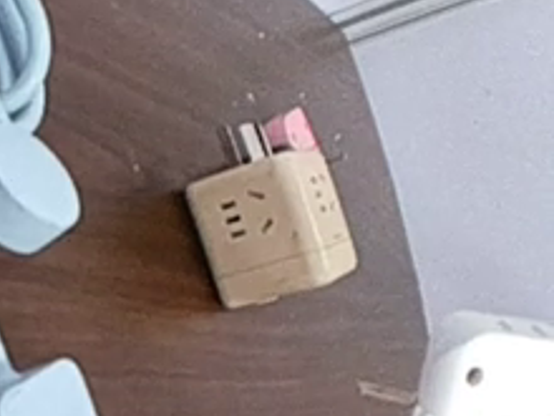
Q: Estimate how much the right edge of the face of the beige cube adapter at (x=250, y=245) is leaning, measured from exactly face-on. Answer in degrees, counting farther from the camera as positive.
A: -20
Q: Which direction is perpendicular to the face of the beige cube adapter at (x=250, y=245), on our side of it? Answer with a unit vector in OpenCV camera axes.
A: (-0.32, 0.08, -0.94)
